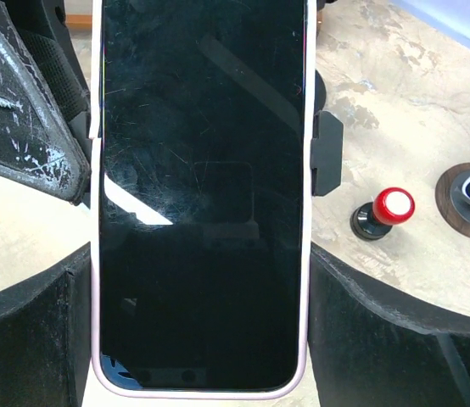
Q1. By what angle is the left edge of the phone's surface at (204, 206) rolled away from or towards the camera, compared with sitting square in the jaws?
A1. 1 degree away

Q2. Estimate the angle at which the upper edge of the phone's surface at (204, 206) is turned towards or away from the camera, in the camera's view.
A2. 1 degree away

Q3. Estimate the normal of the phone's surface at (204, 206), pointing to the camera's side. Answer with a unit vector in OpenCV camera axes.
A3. x=0.06, y=-0.02, z=-1.00

